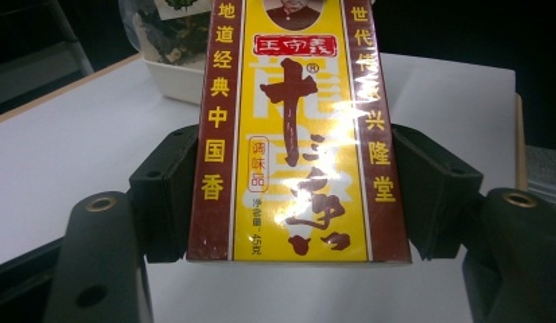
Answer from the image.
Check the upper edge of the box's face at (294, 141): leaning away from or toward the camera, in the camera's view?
Away
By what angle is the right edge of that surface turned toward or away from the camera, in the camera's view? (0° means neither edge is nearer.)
Away by 5°
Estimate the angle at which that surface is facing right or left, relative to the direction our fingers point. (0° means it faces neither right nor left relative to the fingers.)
Right by 1°
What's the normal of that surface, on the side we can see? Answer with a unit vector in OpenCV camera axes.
[0.03, -0.35, -0.94]
